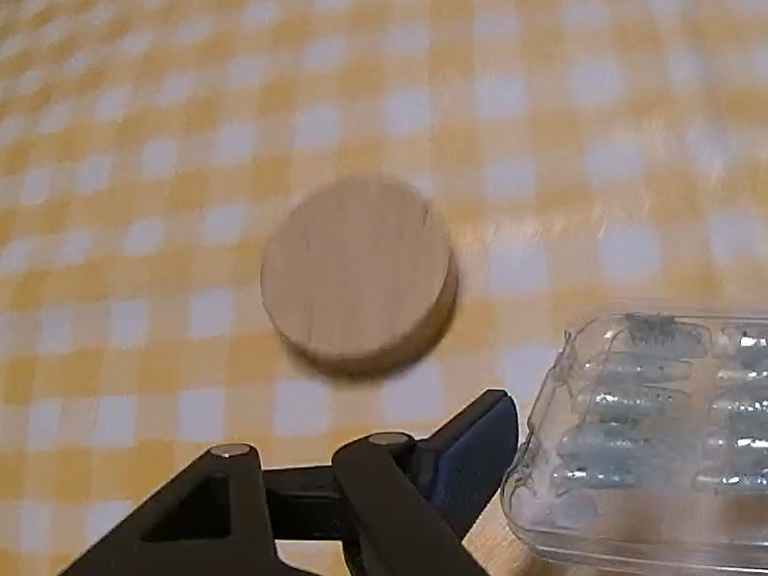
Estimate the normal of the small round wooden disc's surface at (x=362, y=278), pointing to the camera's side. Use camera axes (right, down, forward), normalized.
(-0.28, -0.43, -0.86)

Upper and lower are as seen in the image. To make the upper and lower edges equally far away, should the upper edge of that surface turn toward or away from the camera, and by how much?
turn it 28° toward the camera

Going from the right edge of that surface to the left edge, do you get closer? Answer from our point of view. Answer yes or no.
no

